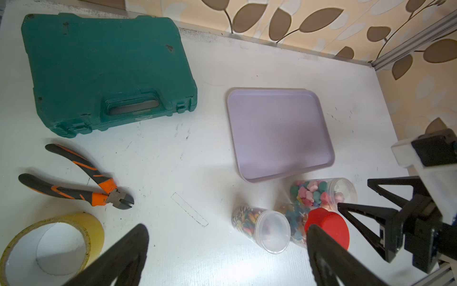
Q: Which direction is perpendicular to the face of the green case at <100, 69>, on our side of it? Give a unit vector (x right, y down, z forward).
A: x=0.33, y=-0.23, z=-0.91
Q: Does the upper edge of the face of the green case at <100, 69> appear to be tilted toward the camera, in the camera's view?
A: No
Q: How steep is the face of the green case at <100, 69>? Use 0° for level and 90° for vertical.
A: 1°
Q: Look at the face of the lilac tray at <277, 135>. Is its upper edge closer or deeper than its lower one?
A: Deeper
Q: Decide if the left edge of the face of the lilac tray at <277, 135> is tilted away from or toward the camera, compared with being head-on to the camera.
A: Toward the camera
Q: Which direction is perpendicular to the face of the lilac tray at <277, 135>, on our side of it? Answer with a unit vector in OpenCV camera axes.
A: x=0.32, y=-0.24, z=-0.92
